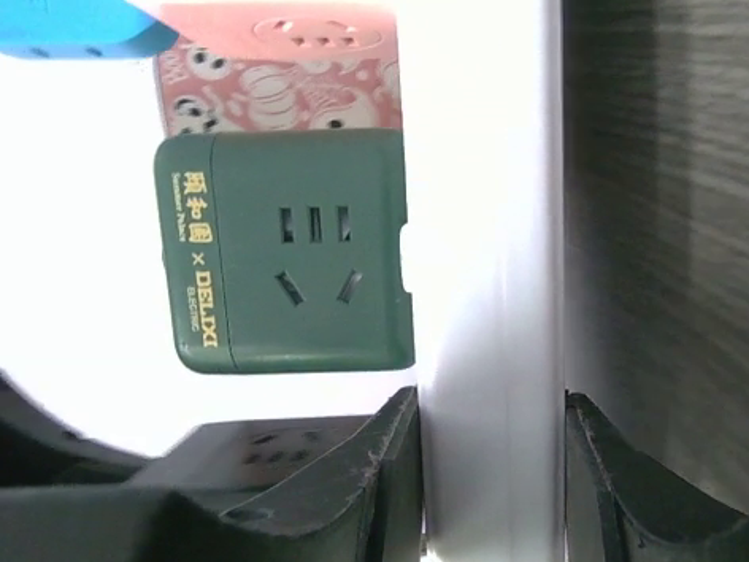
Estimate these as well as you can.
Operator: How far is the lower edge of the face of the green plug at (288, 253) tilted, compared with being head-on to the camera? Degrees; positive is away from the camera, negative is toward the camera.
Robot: 6
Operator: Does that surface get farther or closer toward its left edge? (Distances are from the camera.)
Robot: Farther.
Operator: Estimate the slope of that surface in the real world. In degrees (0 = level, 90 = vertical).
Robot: 69 degrees.
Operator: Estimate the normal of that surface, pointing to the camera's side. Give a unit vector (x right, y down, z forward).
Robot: [-0.24, 0.14, -0.96]
